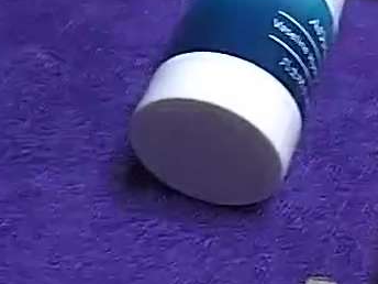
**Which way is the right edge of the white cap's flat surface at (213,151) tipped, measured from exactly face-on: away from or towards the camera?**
Towards

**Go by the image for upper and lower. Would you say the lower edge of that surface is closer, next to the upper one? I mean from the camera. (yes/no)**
No

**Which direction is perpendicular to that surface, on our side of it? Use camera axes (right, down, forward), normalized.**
x=-0.35, y=0.70, z=-0.62

